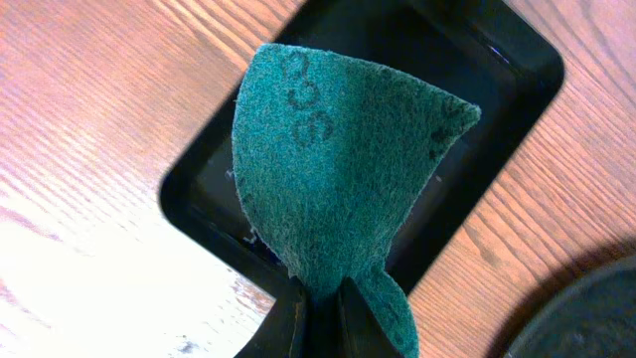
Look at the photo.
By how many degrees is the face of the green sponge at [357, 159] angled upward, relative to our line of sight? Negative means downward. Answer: 6
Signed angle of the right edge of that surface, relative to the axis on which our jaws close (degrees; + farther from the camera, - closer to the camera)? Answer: 1
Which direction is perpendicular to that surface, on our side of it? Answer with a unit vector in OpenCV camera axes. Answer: x=0.02, y=-0.04, z=-1.00
